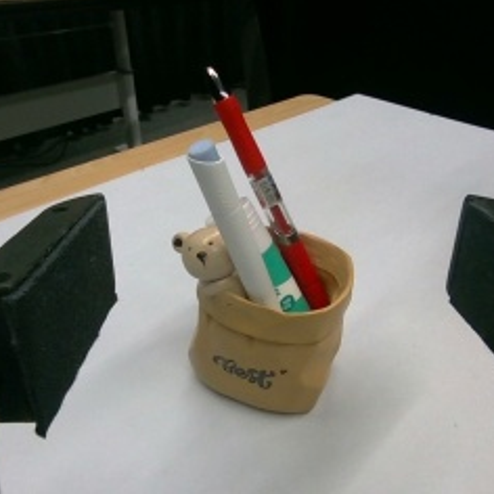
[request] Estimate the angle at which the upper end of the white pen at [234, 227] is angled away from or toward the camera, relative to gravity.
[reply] 4° toward.
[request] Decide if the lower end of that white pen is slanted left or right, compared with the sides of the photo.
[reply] Right.
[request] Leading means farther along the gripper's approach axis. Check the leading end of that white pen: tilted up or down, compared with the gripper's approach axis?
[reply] Down.
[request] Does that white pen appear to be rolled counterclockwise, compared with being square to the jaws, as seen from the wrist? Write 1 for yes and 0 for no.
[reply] 1
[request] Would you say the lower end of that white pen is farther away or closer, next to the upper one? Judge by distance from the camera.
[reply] Farther away.
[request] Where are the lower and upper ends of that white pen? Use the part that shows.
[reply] [269, 313] and [199, 141]
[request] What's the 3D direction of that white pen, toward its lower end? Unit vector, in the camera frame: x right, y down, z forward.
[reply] x=0.29, y=0.73, z=0.61
